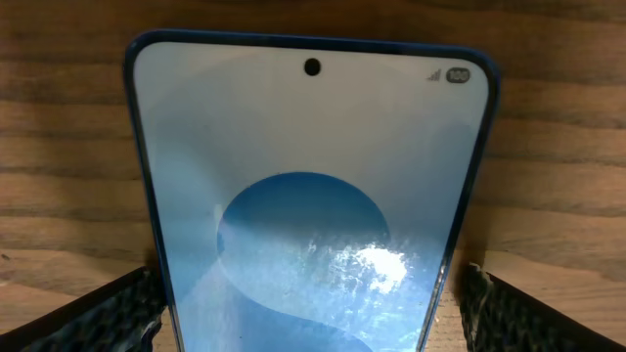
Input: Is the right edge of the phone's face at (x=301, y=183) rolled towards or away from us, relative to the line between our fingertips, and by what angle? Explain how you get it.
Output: Normal (right, down, forward): [0.01, 0.42, -0.91]
Line between the fingertips: [1.00, 0.01, -0.01]
Result: away from us by 1°
